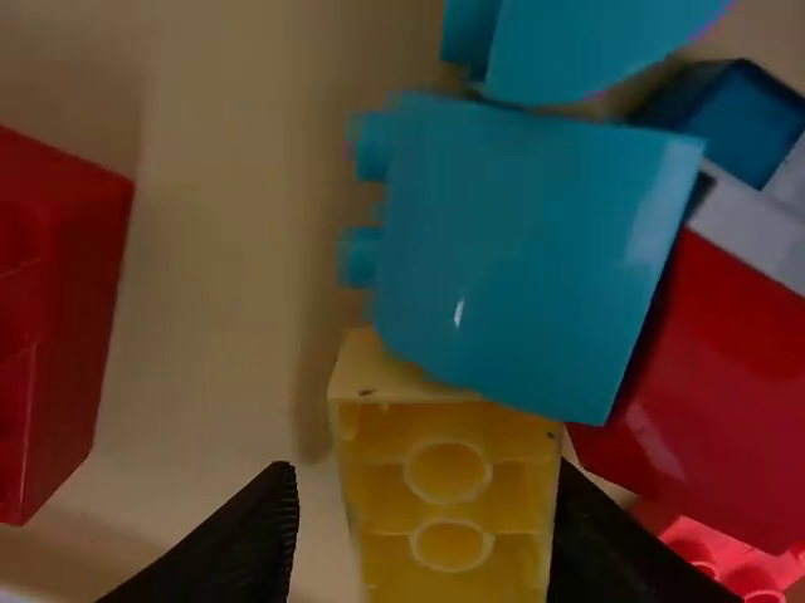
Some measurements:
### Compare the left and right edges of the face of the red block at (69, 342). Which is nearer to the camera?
left

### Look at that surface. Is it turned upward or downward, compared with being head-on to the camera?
down

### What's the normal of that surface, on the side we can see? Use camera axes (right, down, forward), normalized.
(0.92, 0.38, 0.08)

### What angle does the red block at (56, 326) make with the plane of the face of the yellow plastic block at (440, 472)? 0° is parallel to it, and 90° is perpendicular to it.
1°

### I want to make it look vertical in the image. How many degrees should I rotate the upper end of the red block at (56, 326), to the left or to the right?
turn it 4° left

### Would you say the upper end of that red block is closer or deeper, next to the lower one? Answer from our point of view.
closer

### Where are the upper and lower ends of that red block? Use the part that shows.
(68, 141) and (44, 519)

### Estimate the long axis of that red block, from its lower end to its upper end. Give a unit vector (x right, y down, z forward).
(0.35, -0.84, -0.41)

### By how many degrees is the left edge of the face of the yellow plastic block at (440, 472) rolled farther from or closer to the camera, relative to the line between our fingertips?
4° farther

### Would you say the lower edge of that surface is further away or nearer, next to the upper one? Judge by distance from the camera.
further away

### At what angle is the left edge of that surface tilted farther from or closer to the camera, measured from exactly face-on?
2° farther

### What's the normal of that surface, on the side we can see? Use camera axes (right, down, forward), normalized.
(-0.09, 0.39, -0.92)

